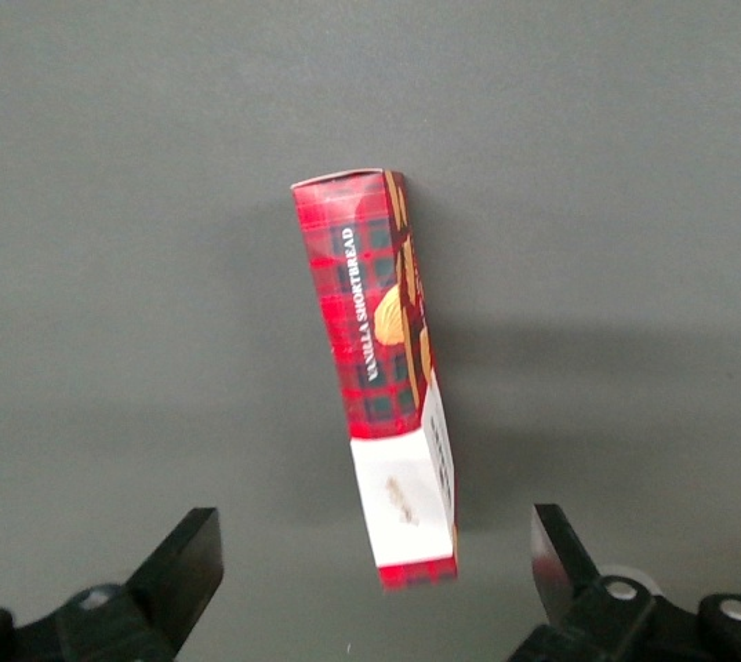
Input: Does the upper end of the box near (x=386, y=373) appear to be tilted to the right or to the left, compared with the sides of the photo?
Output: To the left
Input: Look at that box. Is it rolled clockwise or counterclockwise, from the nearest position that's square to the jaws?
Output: Counterclockwise
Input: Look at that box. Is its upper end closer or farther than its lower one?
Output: Closer
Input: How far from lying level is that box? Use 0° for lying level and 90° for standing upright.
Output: 1°
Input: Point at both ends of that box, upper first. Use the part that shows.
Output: (x=347, y=171) and (x=426, y=582)
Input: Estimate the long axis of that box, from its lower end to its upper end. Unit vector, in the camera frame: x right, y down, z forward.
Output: [-0.19, -0.96, -0.22]
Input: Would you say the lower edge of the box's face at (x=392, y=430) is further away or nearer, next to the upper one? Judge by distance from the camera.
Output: Further away
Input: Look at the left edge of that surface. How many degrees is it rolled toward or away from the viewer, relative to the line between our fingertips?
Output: Toward the viewer by 3°
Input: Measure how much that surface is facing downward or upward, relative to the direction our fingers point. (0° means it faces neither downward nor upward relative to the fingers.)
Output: Downward by 6°
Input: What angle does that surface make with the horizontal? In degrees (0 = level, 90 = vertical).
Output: 5°
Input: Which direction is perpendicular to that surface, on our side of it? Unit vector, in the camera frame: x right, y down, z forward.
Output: [-0.02, 0.26, -0.97]
